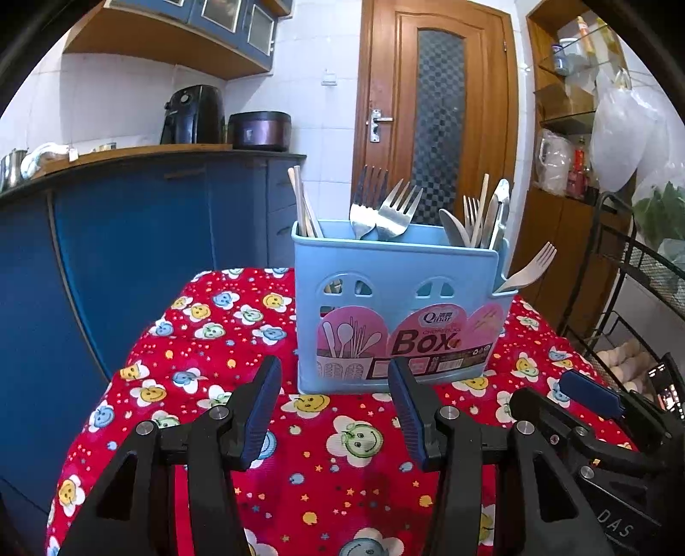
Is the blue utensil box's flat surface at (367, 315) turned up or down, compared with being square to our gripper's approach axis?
down
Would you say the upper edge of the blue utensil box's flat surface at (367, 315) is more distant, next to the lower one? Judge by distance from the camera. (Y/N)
N
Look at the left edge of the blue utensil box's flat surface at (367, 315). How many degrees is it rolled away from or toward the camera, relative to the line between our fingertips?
1° away
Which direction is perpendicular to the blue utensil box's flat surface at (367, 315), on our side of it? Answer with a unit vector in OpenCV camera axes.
[0.02, 0.39, -0.92]
